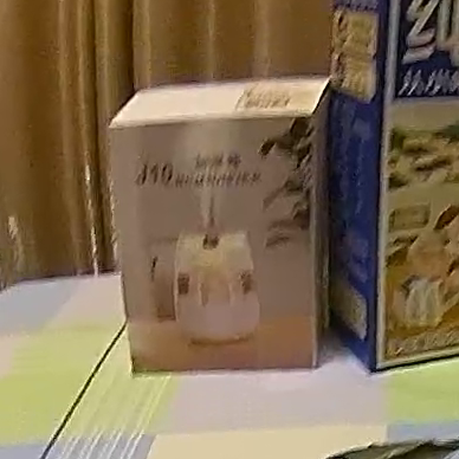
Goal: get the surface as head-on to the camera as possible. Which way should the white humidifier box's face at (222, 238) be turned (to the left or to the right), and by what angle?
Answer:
turn it 12 degrees to the right
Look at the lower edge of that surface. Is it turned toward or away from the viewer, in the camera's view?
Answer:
away from the viewer
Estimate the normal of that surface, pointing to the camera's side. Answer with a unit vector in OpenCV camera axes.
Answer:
(-0.19, 0.31, -0.93)
